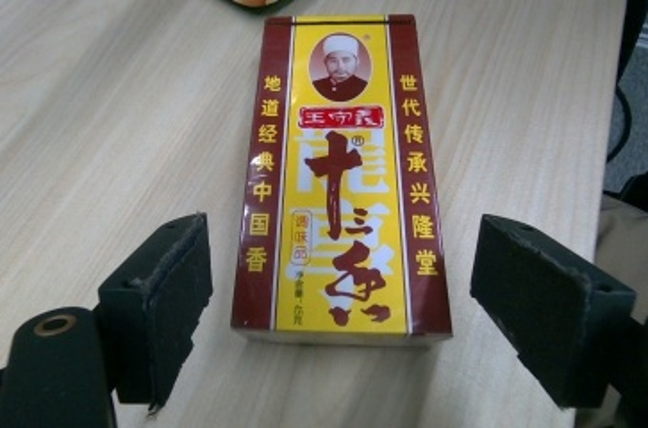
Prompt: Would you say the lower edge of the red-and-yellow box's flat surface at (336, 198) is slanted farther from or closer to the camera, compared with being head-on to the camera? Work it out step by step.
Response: Normal (right, down, forward): [0.00, -0.41, -0.91]
Result: closer to the camera

